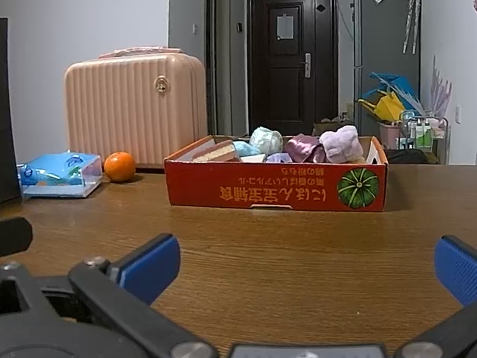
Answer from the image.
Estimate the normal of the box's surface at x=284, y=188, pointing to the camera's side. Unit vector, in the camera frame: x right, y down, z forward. x=-0.25, y=0.31, z=-0.92
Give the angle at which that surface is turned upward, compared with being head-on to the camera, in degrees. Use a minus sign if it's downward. -20
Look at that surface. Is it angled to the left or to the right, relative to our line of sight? to the left
